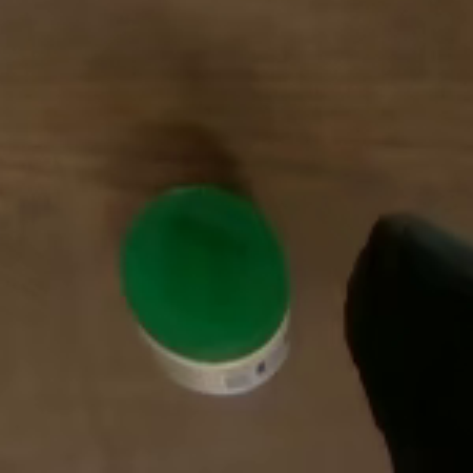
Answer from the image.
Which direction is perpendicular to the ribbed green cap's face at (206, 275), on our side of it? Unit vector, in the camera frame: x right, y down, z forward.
[0.01, -0.30, -0.95]

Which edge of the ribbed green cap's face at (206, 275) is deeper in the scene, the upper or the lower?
the upper edge

